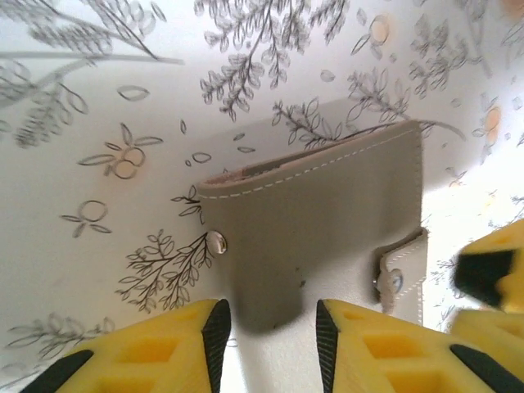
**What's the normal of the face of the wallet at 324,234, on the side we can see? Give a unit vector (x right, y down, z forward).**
x=0.45, y=0.20, z=-0.87

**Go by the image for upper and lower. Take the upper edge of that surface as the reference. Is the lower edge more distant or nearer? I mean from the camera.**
more distant

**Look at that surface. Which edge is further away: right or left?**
the right edge

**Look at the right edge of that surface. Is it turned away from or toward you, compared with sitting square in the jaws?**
away from me

